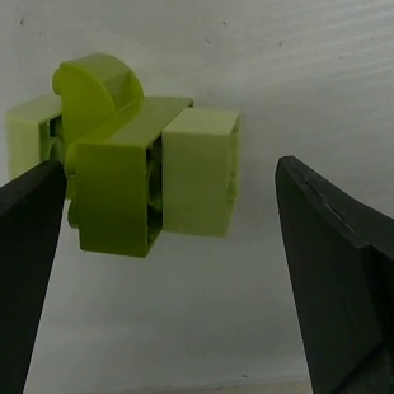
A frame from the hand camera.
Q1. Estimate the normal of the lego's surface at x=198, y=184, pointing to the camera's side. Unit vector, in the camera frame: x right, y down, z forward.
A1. x=-0.04, y=0.37, z=-0.93

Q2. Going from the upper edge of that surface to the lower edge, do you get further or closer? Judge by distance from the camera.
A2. Further.

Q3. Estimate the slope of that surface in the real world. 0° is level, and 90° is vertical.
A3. 8 deg.

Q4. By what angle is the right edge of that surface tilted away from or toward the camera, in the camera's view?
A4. Toward the camera by 2 deg.

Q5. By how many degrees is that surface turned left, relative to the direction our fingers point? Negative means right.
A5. 4

